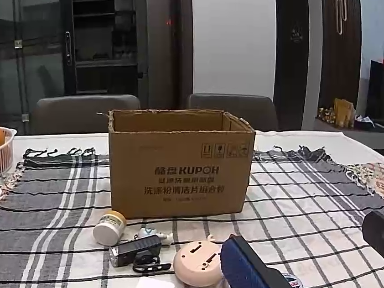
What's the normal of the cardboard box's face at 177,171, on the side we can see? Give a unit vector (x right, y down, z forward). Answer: x=0.23, y=0.36, z=-0.90
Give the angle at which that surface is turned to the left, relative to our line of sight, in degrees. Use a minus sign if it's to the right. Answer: -12
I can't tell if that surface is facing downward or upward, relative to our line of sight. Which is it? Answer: downward
